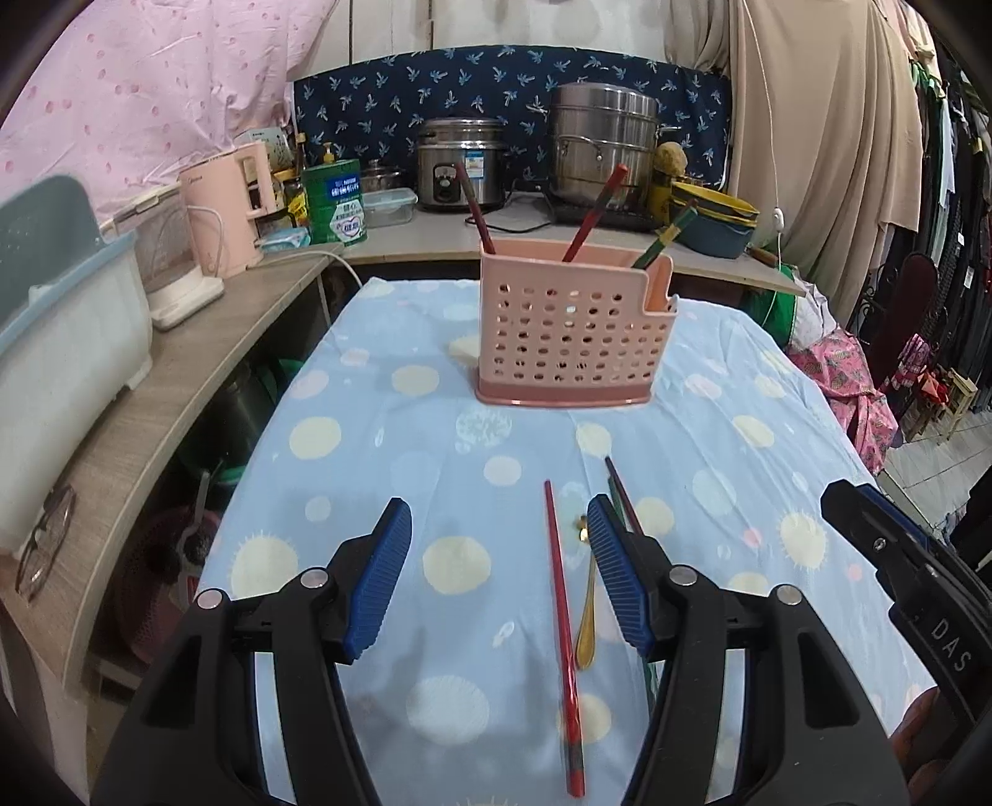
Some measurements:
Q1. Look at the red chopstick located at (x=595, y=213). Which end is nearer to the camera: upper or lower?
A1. upper

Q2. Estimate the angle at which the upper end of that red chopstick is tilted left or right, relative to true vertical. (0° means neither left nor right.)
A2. 20 deg right

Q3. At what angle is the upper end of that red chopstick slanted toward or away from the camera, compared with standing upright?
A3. 14 deg toward

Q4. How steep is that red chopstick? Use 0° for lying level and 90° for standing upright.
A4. 66 deg

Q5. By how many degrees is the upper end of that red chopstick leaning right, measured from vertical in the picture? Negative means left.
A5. 31

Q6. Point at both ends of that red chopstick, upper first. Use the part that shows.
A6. (x=624, y=164) and (x=565, y=262)

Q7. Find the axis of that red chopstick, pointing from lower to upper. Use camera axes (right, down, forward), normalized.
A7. [0.30, -0.46, -0.84]

